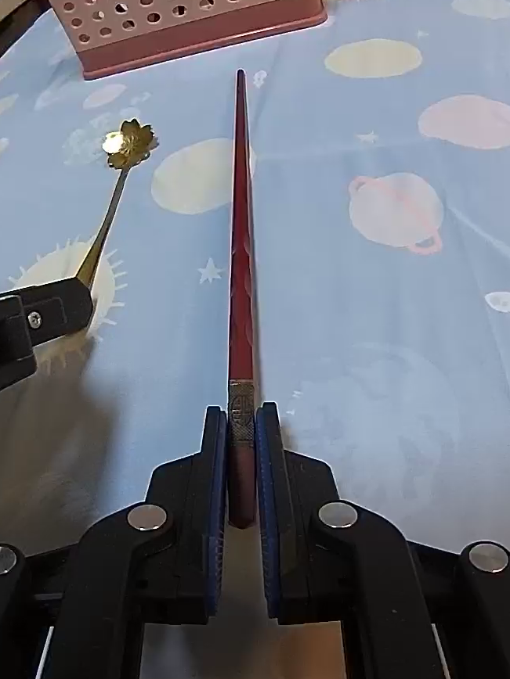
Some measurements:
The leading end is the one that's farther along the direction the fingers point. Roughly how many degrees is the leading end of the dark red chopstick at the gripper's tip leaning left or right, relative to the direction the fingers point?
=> 0°
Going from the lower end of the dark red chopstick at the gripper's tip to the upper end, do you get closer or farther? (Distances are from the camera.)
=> farther
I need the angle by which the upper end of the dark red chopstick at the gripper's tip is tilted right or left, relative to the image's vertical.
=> 0°
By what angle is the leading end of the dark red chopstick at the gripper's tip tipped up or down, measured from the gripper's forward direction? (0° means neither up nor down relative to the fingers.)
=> 37° up
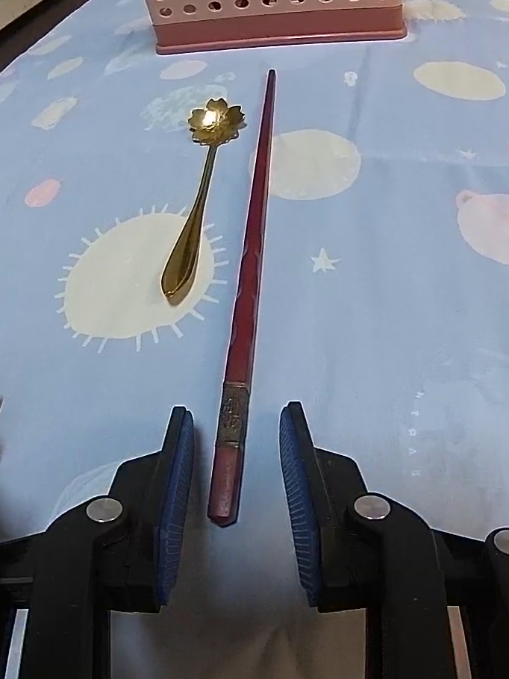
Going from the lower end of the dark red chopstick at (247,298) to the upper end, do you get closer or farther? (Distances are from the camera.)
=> farther
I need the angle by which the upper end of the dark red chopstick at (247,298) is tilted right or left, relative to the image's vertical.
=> 6° right
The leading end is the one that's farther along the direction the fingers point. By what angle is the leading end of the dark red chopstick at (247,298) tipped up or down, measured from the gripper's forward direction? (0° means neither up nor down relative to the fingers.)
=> 40° up
